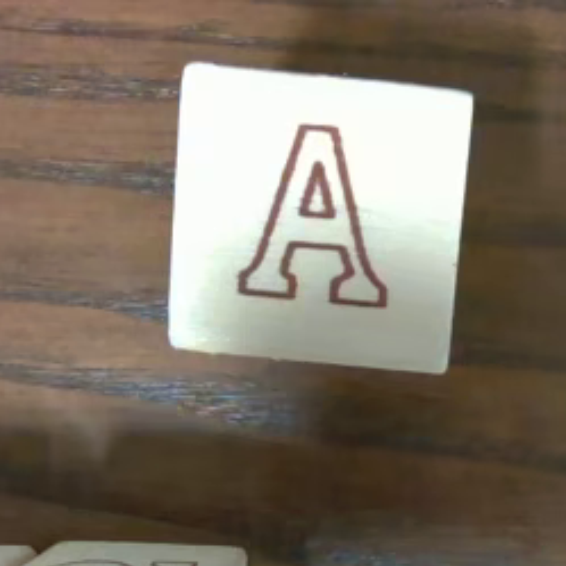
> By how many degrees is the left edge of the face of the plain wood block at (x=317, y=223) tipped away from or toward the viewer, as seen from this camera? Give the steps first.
Normal (right, down, forward): [-0.16, 0.01, -0.99]
Result: 7° away
